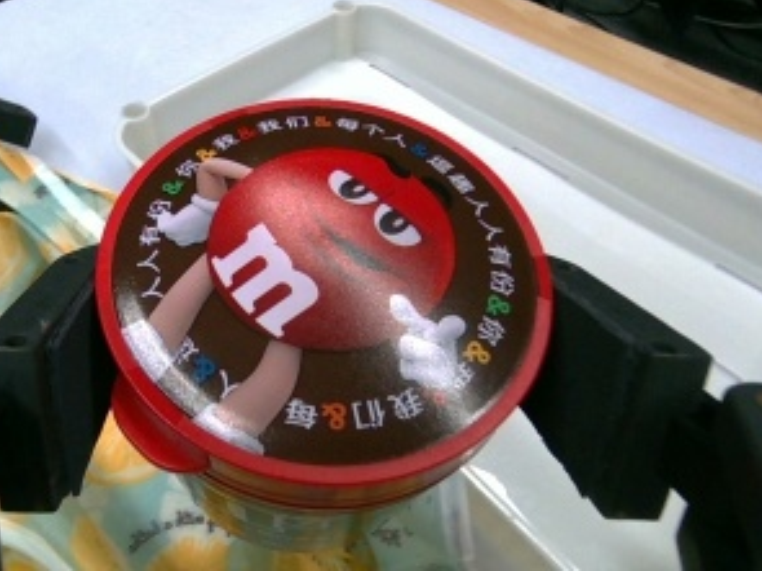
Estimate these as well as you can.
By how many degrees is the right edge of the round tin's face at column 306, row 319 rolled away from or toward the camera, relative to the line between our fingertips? 1 degree toward
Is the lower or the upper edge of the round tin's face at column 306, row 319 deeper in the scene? upper
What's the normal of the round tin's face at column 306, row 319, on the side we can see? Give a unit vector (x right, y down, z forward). x=0.18, y=-0.49, z=-0.86
